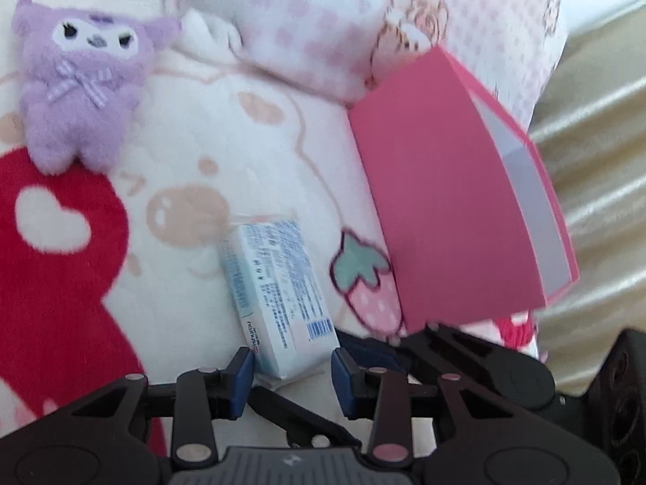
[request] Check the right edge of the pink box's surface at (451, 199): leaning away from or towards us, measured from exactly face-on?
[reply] Towards.
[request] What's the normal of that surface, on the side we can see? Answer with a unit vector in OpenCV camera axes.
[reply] [-0.77, 0.00, -0.64]
